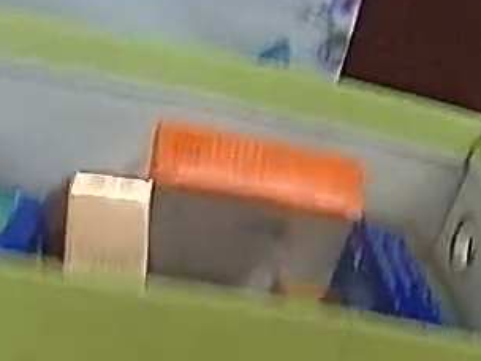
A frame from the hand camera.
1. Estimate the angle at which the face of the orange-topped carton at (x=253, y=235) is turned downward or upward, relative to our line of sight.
Down by 39°
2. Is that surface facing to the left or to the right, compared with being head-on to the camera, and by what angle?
Right by 10°
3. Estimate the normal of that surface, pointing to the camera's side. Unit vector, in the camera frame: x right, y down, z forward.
(0.12, 0.59, -0.80)
